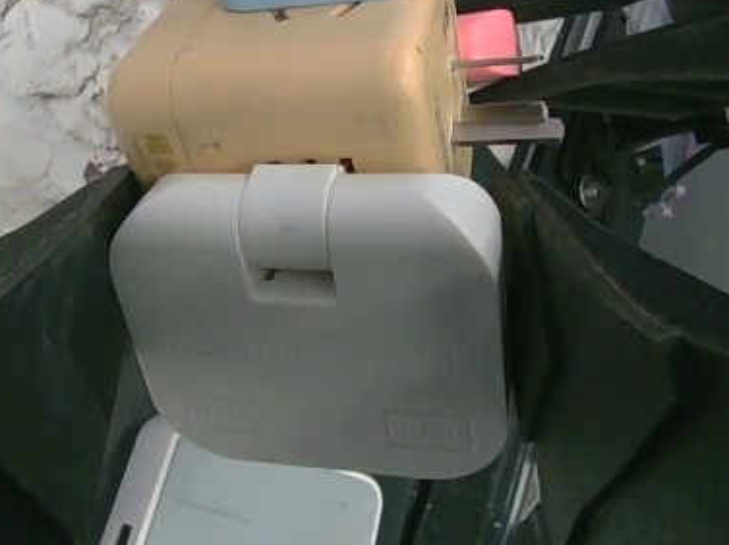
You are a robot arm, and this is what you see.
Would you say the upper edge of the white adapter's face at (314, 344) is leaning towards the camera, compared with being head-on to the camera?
yes
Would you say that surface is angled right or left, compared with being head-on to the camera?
left
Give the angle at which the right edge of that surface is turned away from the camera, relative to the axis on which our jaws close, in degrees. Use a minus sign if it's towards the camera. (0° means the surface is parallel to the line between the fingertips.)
-11
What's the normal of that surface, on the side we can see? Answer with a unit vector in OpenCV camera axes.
(-0.19, 0.61, -0.77)
